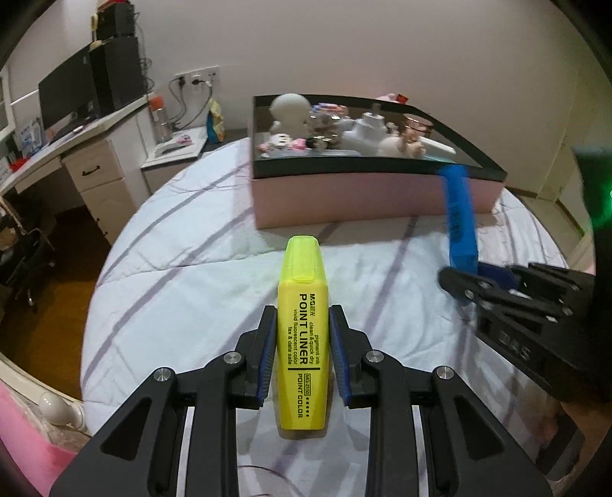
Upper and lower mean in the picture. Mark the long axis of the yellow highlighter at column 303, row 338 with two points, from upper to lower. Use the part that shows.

column 304, row 235 and column 302, row 438

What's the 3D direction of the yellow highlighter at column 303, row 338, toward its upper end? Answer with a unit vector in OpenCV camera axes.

[0.00, -0.87, 0.49]

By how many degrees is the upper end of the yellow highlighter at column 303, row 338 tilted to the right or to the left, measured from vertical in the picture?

0°.

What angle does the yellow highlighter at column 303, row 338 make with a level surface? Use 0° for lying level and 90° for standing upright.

13°.

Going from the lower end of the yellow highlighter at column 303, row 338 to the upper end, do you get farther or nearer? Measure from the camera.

Farther.

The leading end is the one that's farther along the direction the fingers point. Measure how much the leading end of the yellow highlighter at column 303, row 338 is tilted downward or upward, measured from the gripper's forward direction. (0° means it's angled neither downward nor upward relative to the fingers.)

46° up.

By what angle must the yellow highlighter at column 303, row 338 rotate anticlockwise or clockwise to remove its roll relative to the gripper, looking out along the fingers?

Turn it 1° anticlockwise.

